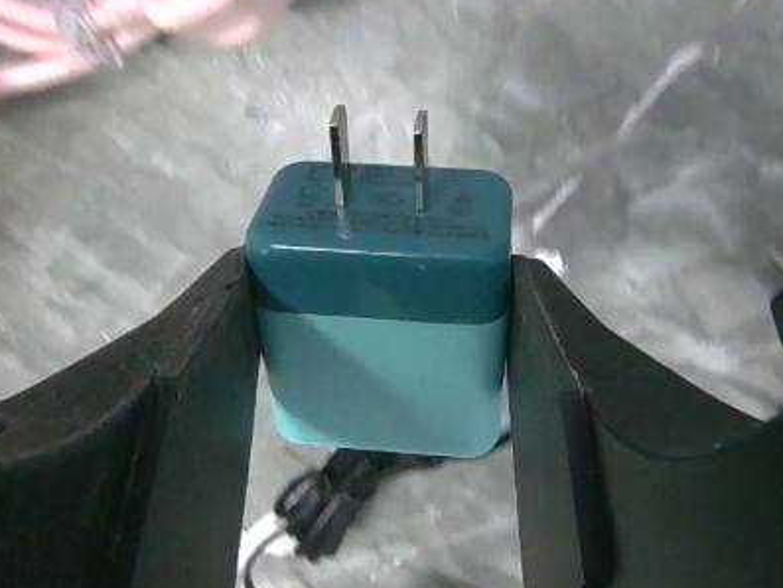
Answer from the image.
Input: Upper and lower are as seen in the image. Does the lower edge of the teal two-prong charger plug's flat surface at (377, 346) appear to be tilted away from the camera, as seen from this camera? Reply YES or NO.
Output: YES
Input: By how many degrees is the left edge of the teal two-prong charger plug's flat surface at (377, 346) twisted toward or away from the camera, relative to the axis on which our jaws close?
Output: 7° away from the camera.
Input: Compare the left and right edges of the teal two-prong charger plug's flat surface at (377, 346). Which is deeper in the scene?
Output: The left edge.
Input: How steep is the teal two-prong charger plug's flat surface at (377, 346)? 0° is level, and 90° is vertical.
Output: 17°.
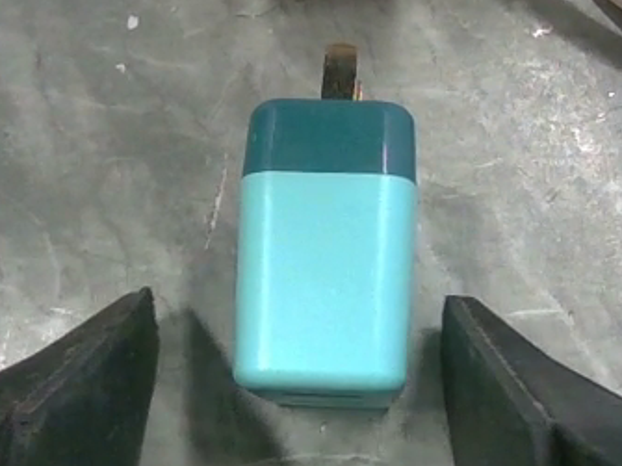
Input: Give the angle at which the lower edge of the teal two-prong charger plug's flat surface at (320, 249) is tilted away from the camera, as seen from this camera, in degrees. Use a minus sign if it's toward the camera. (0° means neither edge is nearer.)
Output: -14
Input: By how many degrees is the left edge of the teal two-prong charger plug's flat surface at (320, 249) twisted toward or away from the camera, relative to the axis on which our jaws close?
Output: 2° away from the camera.
